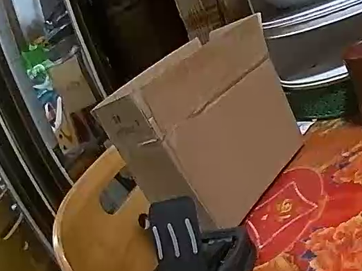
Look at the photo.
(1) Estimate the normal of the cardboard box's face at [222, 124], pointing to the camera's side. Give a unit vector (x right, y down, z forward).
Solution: x=0.60, y=-0.09, z=-0.80
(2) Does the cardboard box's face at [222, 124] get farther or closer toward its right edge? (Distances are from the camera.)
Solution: Farther.
